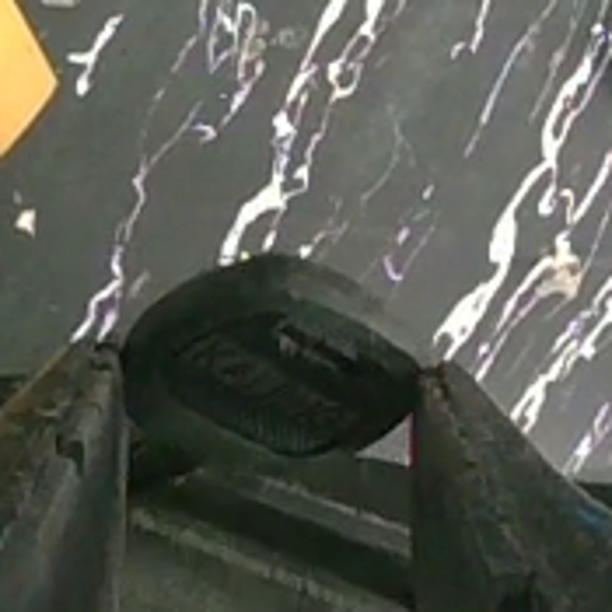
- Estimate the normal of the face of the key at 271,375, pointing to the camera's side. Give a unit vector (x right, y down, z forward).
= x=-0.12, y=0.71, z=-0.69
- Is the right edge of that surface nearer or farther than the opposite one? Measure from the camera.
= Nearer.
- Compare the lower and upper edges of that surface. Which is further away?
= Lower.
